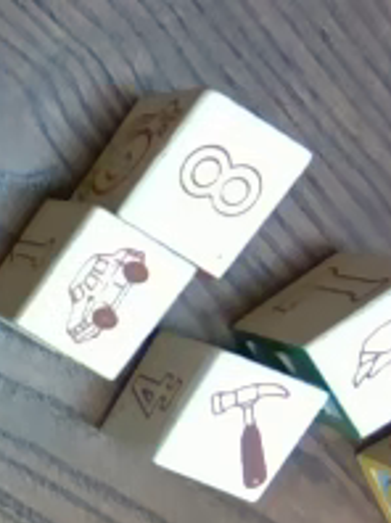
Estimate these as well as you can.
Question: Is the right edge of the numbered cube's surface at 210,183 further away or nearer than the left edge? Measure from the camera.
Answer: further away

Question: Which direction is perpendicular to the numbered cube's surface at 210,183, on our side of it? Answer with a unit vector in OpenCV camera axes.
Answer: (0.50, 0.13, -0.85)

